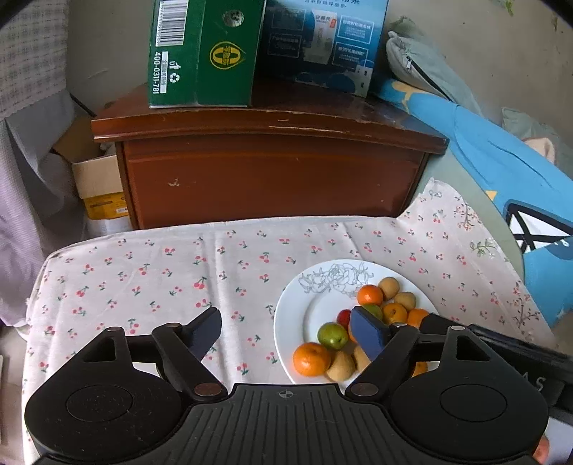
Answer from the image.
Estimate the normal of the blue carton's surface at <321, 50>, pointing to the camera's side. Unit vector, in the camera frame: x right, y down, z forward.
x=-0.21, y=0.61, z=-0.77

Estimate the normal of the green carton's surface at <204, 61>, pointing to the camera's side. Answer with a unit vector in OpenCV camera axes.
x=0.15, y=0.64, z=-0.75

